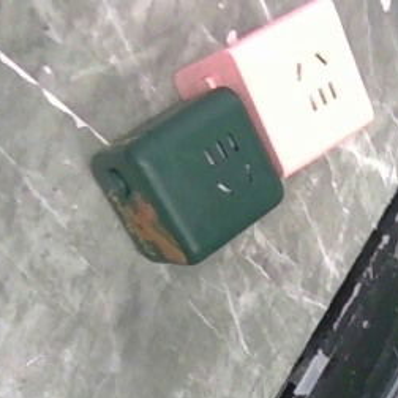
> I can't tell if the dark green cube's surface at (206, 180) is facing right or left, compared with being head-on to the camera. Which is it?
Right.
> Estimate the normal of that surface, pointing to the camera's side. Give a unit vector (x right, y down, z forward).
(0.43, -0.06, -0.90)
